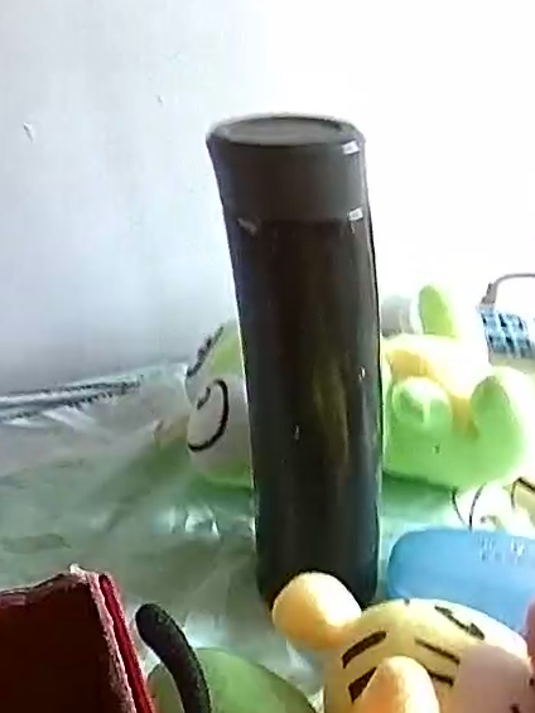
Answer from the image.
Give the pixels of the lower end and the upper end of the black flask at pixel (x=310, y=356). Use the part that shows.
(x=318, y=602) and (x=273, y=115)
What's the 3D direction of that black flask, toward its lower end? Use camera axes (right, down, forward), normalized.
[0.07, 0.91, 0.42]
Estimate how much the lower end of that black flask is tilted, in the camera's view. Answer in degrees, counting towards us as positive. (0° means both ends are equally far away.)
-26
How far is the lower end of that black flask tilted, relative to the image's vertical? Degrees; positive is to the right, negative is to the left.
5
